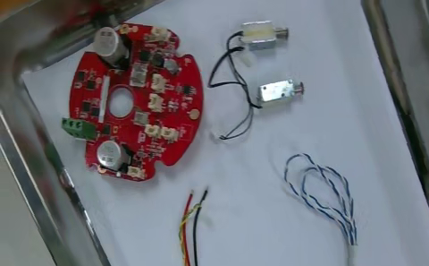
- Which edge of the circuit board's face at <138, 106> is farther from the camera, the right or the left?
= left
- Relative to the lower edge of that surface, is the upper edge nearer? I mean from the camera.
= no
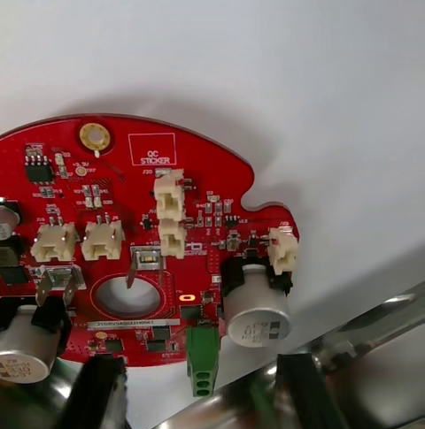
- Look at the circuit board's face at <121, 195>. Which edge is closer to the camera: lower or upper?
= upper
